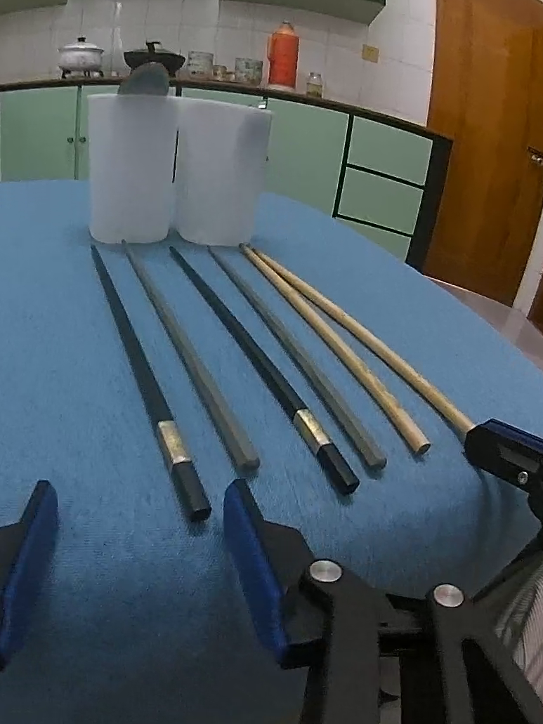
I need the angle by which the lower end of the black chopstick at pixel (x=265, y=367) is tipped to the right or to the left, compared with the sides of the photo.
37 deg right
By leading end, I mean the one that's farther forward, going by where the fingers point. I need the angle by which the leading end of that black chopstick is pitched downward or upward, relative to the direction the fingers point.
20 deg up
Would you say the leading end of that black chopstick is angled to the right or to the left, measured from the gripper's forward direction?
Left
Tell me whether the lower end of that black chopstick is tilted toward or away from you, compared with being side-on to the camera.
Toward
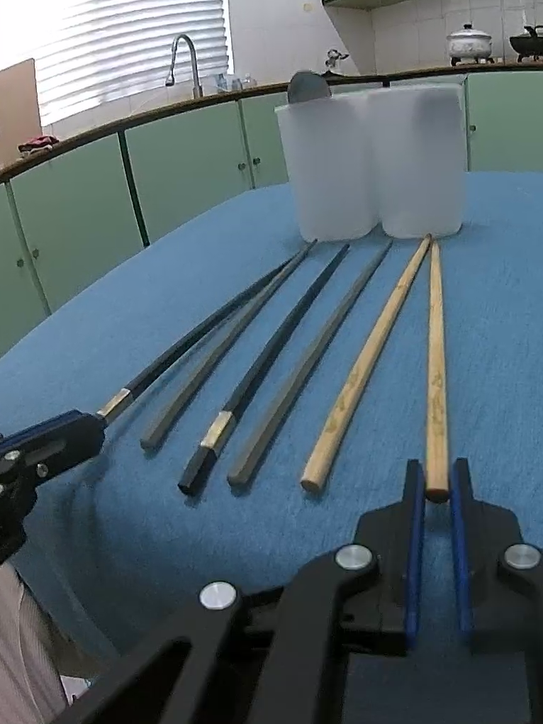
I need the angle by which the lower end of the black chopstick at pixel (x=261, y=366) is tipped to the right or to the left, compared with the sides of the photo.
33 deg left
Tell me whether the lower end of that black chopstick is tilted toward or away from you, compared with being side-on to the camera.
Toward
